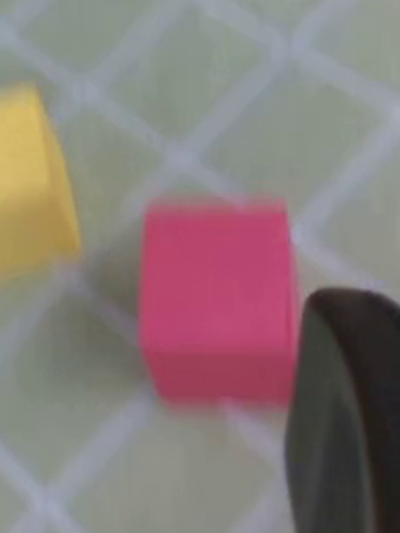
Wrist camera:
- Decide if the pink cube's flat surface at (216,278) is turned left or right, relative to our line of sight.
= Left
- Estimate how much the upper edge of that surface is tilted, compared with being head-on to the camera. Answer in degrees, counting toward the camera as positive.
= -24
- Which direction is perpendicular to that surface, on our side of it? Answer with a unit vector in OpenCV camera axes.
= [-0.14, -0.42, -0.90]
